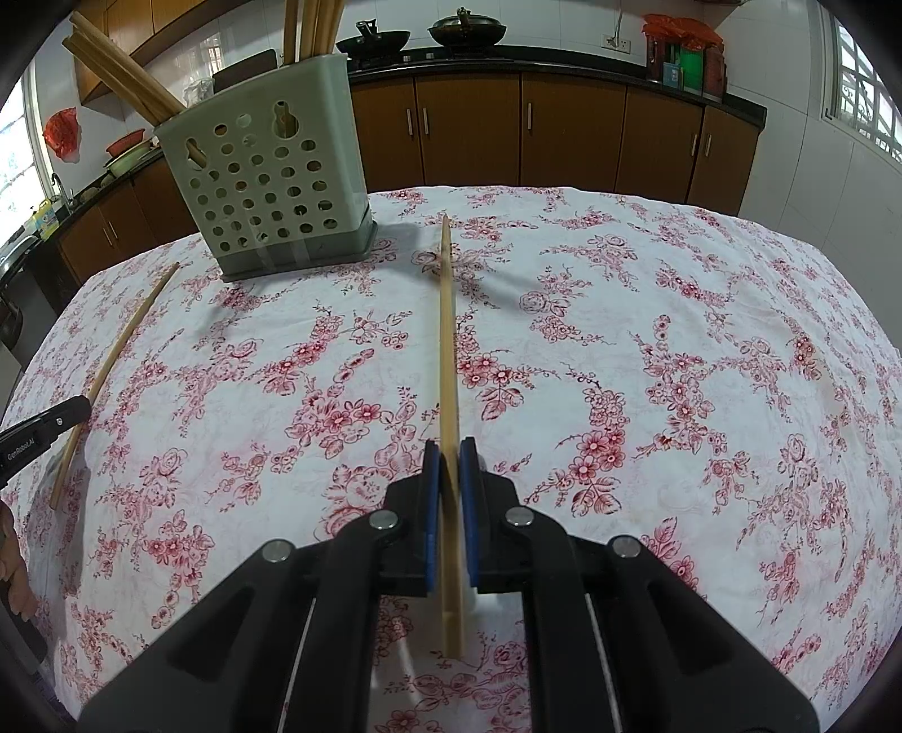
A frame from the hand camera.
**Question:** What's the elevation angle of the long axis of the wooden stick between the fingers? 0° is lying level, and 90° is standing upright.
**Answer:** 0 degrees

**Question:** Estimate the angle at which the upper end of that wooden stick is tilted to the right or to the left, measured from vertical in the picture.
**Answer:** 1 degree left

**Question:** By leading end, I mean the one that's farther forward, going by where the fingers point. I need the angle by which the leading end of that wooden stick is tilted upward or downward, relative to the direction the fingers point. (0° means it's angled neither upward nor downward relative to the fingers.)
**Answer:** 35 degrees up

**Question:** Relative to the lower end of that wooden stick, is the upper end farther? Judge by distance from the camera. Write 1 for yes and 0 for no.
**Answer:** 1

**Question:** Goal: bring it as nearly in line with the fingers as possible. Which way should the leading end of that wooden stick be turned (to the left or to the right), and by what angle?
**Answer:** turn it 1 degree right

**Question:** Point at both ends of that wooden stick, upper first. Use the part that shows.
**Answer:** (446, 216) and (453, 658)

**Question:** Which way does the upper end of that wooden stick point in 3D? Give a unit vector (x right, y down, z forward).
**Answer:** [-0.02, -0.77, 0.64]

